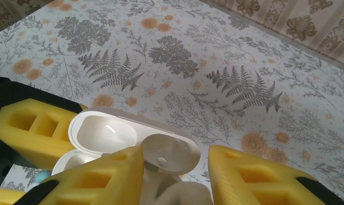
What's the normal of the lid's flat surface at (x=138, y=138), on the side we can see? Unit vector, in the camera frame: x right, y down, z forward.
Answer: (0.09, 0.40, -0.91)
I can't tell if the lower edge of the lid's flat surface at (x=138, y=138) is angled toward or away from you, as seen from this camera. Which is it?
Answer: Away.
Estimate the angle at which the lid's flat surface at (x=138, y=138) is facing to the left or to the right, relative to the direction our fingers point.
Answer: 5° right.
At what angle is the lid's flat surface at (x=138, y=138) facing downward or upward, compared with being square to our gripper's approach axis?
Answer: 9° up.
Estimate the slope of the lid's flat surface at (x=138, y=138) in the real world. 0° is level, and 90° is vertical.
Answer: 50°.
